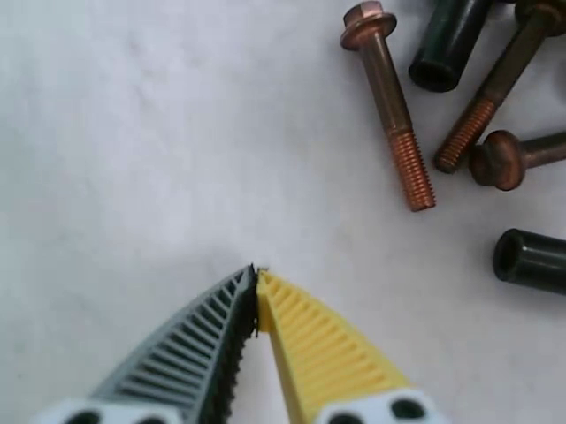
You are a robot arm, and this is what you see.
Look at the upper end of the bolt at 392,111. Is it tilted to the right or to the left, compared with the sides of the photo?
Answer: Left.
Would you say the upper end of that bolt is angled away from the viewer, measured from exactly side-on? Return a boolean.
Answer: True
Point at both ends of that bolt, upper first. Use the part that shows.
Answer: 358,4 and 424,209
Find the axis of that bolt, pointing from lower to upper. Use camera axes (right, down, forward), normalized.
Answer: [-0.29, -0.96, 0.08]
